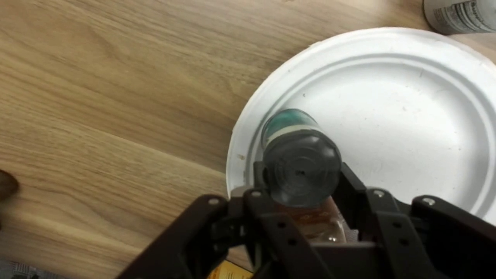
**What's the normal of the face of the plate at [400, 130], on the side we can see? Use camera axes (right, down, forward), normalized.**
x=-0.09, y=0.35, z=-0.93

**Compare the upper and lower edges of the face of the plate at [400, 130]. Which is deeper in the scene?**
The lower edge

